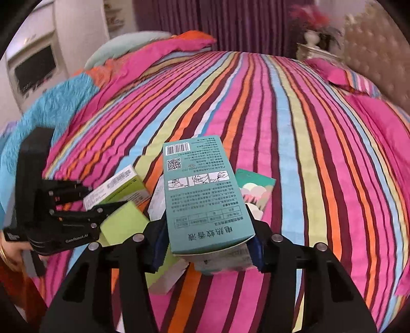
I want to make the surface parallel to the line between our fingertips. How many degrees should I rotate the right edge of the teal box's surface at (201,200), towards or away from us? turn it towards us by 1°
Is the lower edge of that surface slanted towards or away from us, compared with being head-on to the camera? towards us
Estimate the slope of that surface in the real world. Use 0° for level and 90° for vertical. 6°
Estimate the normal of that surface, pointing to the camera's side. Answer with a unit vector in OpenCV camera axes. [0.01, -0.65, -0.76]
